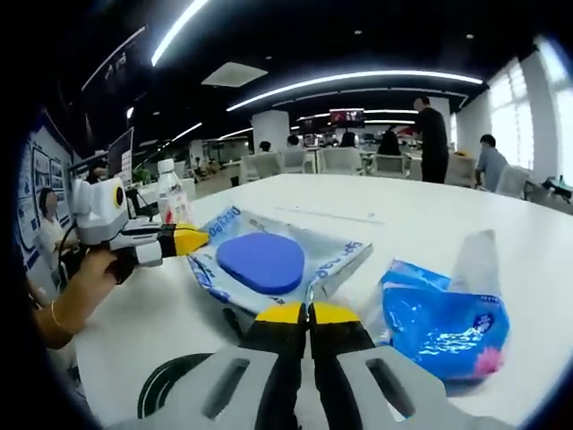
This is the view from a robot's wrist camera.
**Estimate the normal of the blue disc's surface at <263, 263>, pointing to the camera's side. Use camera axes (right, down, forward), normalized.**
[-0.15, -0.89, -0.44]

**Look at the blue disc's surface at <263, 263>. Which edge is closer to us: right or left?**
right

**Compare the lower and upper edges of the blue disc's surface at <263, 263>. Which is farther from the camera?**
upper

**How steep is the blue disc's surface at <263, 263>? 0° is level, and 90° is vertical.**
7°

